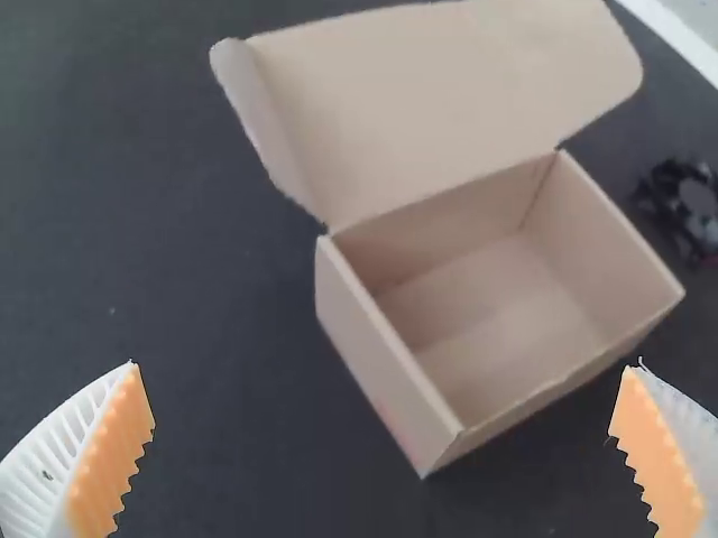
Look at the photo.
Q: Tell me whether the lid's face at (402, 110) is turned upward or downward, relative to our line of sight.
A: upward
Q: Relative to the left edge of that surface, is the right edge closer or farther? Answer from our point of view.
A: farther
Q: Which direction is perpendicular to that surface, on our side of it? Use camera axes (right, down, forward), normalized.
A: x=0.30, y=-0.24, z=-0.92
